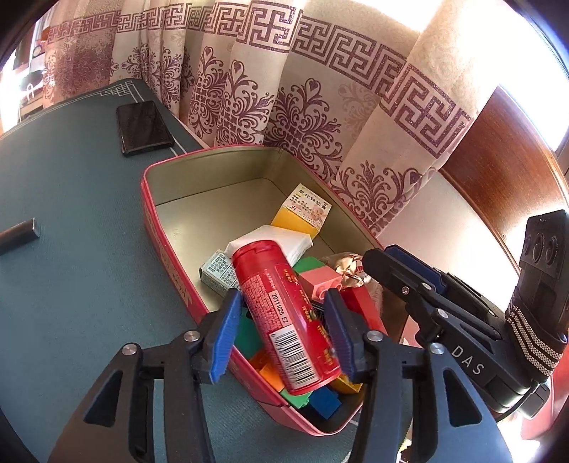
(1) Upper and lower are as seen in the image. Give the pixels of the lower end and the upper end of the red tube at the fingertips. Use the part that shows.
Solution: [319, 387] and [249, 243]
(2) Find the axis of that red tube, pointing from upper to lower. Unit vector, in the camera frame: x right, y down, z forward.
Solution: (0.43, 0.82, -0.38)
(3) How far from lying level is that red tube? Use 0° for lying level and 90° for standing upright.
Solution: 1°.
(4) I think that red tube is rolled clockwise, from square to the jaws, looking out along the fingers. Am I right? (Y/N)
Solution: N
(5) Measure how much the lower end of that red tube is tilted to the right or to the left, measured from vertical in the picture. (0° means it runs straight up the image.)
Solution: To the right by 26°.
